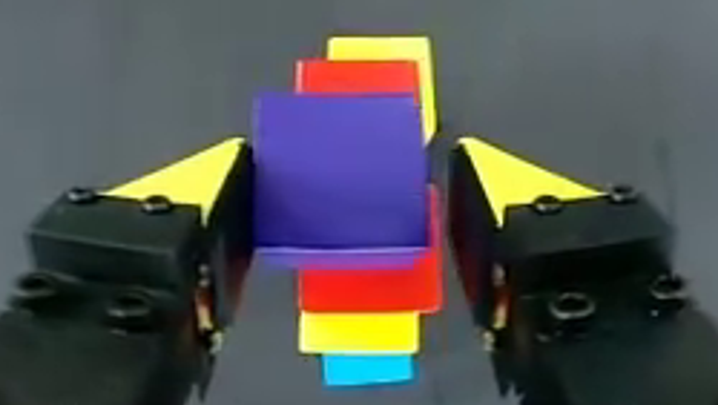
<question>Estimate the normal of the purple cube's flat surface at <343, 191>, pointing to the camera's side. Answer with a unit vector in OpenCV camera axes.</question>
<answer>[0.04, -0.13, -0.99]</answer>
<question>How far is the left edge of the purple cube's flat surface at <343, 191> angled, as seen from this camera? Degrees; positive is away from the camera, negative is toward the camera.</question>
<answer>-1</answer>
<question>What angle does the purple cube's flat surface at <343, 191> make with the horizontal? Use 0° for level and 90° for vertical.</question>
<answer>2 deg</answer>
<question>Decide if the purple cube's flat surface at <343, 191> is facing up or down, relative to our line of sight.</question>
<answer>Up</answer>
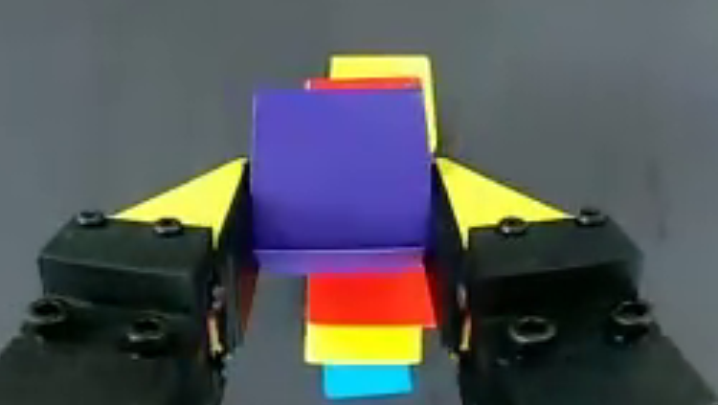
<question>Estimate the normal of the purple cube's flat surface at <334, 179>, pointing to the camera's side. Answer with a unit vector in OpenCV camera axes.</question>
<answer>[0.01, -0.30, -0.95]</answer>
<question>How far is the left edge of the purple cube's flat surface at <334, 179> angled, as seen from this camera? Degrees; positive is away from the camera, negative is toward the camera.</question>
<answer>2</answer>
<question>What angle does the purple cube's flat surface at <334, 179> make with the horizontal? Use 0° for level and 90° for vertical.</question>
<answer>7 deg</answer>
